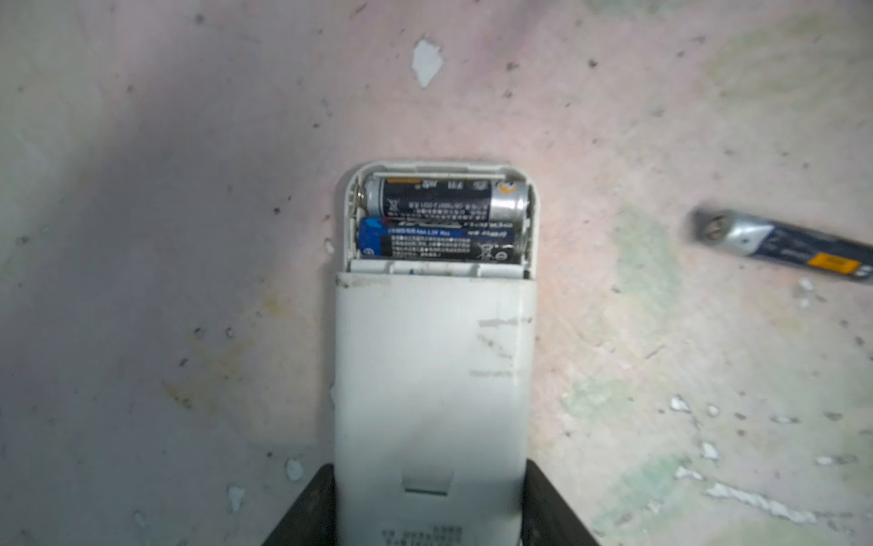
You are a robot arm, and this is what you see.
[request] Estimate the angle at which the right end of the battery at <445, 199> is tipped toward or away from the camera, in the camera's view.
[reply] 4° toward
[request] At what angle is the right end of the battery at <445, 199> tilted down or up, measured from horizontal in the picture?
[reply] 2° down
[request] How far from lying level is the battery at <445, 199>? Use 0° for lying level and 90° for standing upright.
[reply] 2°
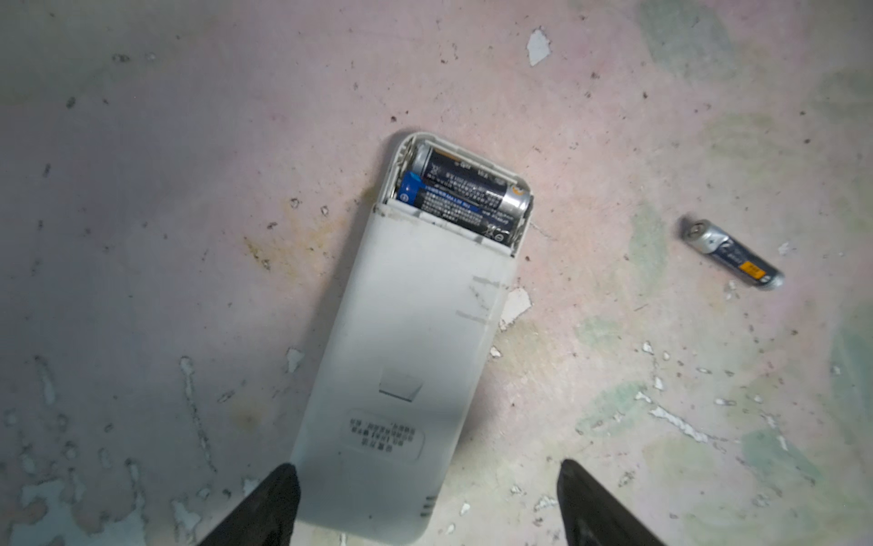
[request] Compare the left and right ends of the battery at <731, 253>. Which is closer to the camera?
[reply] left
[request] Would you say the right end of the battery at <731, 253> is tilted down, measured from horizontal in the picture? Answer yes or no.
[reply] yes
